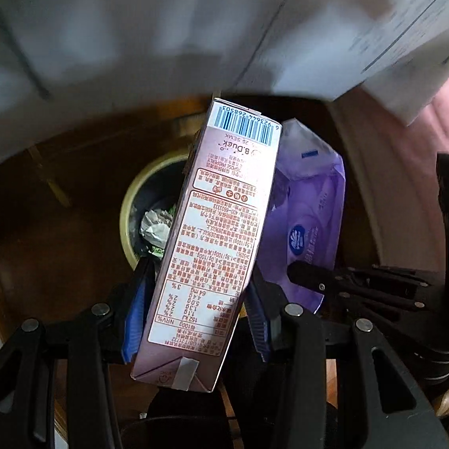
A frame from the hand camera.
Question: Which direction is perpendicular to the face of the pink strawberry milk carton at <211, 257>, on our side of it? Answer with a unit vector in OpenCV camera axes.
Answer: [0.25, -0.10, -0.96]

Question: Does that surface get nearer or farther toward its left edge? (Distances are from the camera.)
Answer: Nearer

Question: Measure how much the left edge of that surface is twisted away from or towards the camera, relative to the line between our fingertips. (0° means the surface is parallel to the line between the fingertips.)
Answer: Towards the camera by 7°

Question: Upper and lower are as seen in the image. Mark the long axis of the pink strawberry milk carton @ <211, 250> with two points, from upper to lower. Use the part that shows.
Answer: <247, 105> and <169, 391>

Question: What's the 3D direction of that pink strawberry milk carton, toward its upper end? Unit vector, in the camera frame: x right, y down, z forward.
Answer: [0.24, -0.96, 0.16]

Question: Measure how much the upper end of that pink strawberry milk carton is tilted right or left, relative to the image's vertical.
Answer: Right by 15°

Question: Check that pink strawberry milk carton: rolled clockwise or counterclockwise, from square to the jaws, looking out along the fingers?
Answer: Clockwise

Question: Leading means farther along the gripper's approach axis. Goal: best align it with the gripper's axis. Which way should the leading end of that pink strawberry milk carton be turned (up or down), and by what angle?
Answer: Turn it down by 62°

